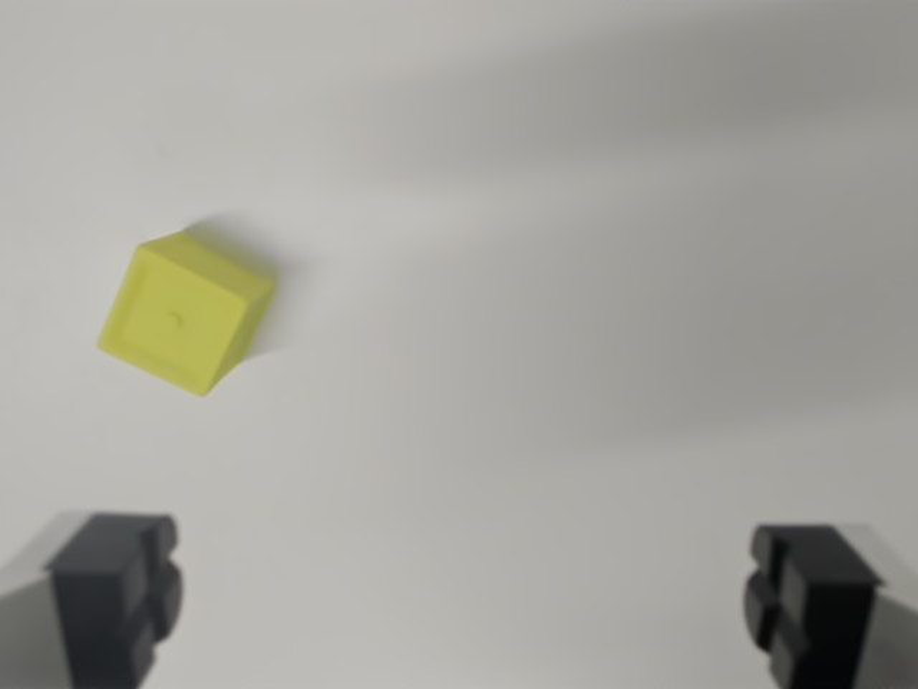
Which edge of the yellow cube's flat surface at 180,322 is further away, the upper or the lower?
Lower
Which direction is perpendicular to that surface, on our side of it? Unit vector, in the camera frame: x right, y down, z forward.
x=0.01, y=0.25, z=-0.97
